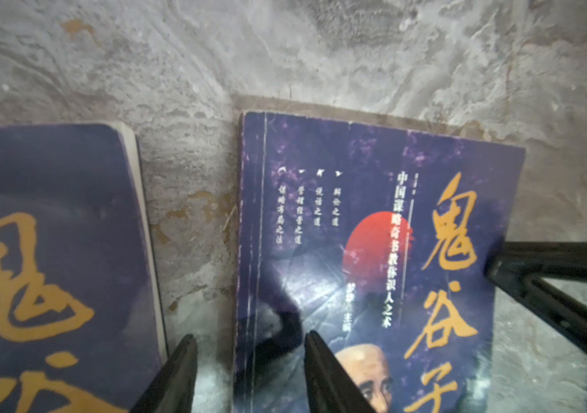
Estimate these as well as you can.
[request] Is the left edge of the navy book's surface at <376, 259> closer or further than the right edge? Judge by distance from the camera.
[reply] Closer.
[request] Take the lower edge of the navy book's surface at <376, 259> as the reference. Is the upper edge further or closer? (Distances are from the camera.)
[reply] Closer.
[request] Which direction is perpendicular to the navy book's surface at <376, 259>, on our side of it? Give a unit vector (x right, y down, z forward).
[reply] (0.41, 0.11, -0.90)
